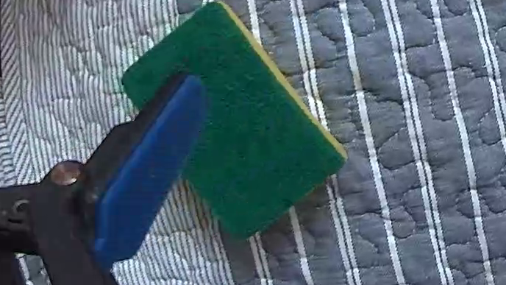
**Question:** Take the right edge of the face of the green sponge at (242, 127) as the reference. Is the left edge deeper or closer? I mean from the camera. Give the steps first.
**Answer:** Normal (right, down, forward): x=-0.21, y=0.13, z=-0.97
Result: Deeper

